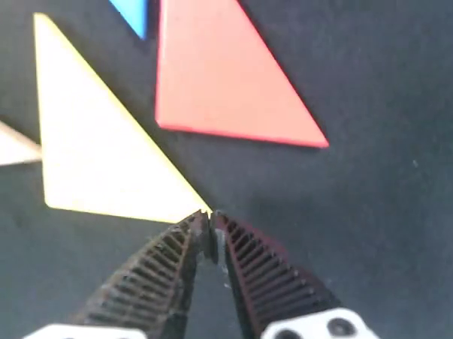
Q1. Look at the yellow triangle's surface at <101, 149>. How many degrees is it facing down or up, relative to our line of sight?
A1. 18° down

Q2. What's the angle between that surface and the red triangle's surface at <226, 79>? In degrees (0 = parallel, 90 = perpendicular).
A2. 2°

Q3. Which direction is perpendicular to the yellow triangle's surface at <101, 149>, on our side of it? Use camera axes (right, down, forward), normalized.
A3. [0.09, 0.36, -0.93]

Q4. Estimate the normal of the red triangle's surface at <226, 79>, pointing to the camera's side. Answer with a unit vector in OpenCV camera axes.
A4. [0.11, 0.33, -0.94]

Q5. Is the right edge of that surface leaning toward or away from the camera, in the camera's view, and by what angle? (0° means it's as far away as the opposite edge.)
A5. 7° away from the camera

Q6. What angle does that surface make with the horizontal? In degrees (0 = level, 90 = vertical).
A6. 2°

